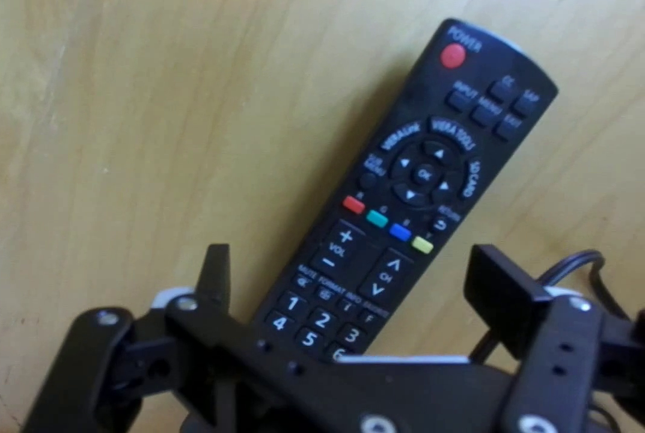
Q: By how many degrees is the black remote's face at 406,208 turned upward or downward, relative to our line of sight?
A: 14° down
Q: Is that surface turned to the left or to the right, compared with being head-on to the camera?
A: right
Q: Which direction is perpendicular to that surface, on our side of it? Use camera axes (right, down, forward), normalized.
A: [0.08, 0.25, -0.96]
